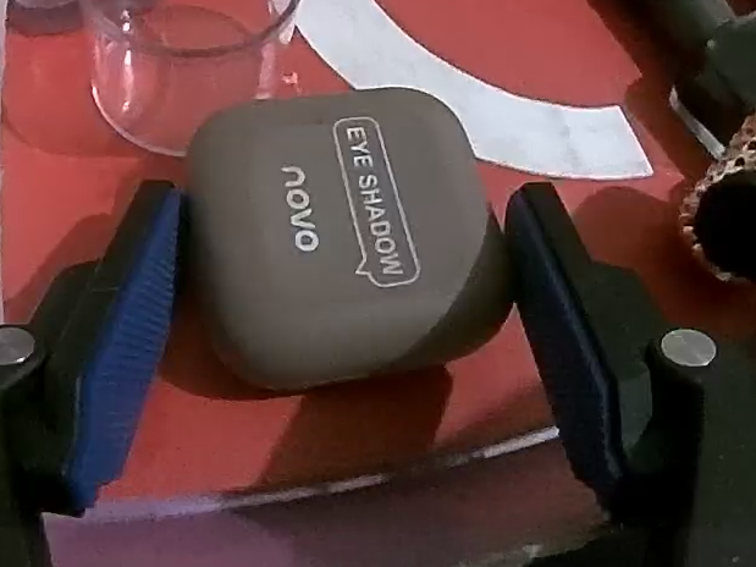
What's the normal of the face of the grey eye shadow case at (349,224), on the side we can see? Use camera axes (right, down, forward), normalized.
x=0.19, y=-0.35, z=-0.92
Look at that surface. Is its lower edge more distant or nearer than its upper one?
nearer
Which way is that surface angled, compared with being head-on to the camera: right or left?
right
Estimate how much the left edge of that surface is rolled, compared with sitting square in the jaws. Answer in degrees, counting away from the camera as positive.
-8
